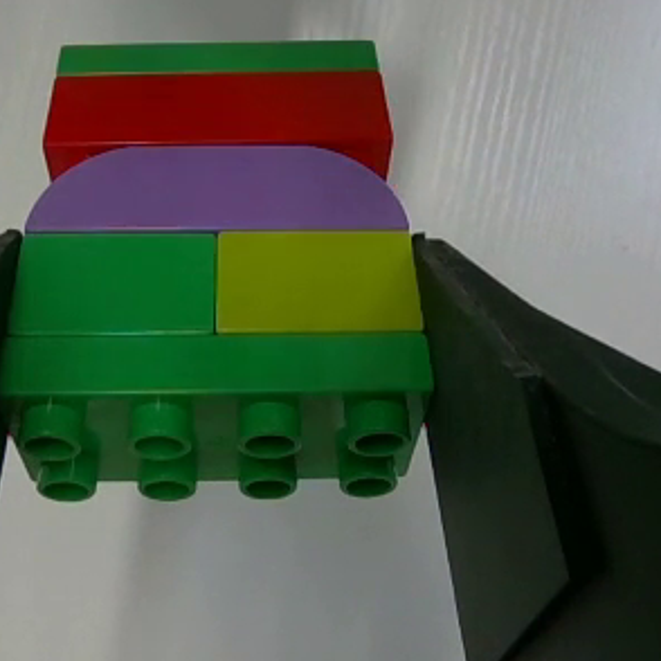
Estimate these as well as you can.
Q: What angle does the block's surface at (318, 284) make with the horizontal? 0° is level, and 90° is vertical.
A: 35°
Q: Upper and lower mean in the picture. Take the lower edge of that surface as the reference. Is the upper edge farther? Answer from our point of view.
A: yes
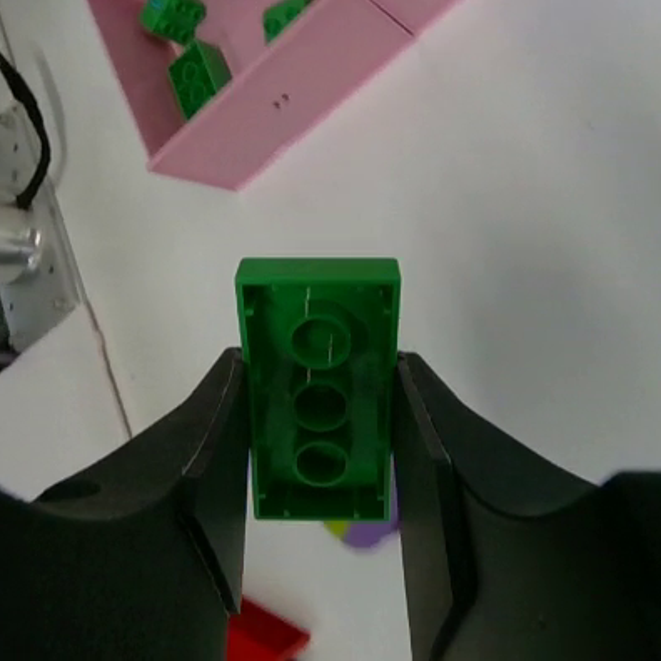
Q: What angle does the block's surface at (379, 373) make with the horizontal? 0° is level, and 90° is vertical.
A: 41°
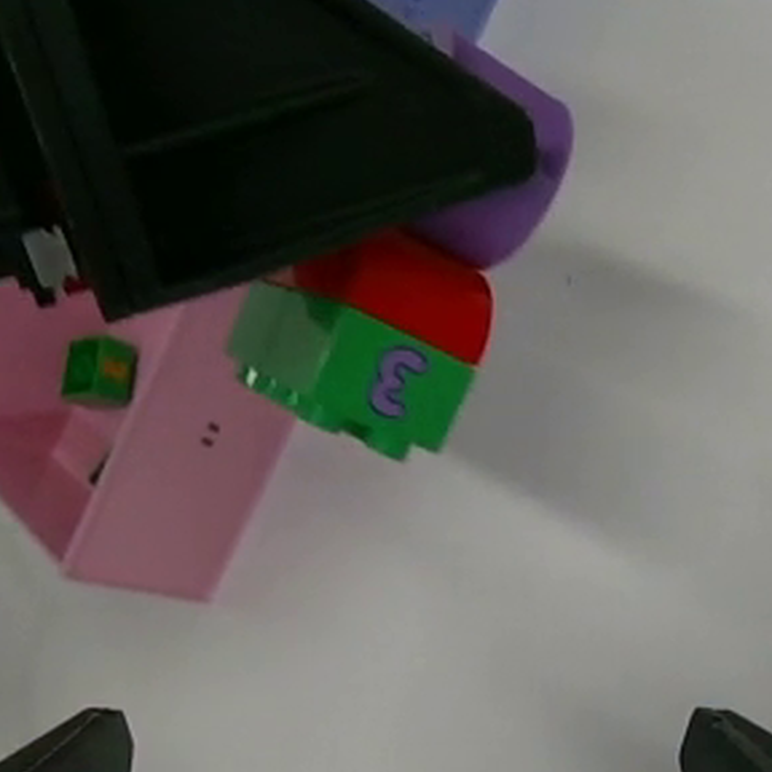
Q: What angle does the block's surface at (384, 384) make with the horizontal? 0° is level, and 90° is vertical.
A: 71°
